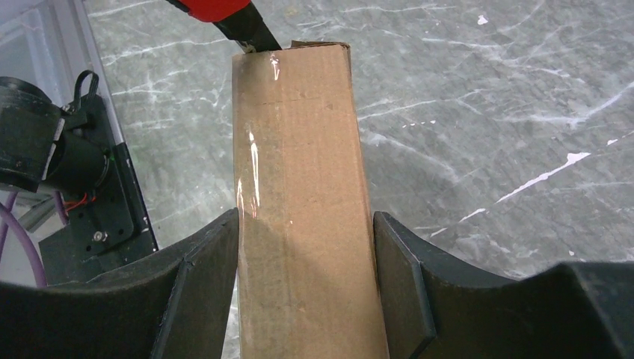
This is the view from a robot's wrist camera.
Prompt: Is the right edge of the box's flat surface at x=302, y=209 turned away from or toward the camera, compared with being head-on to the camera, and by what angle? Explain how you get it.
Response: Normal (right, down, forward): [-0.01, -0.24, -0.97]
Result: 3 degrees toward the camera

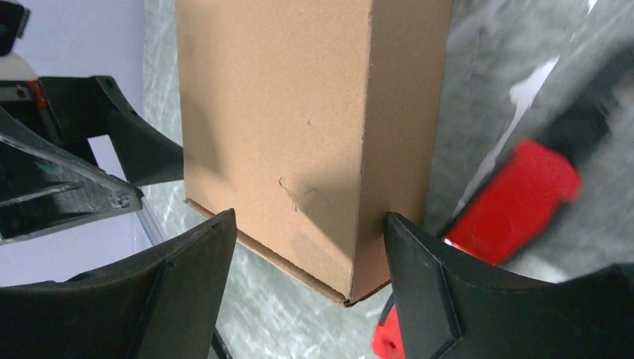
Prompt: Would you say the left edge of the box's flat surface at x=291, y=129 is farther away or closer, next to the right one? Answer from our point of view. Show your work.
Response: Normal (right, down, forward): [-0.73, 0.16, -0.67]
Result: farther away

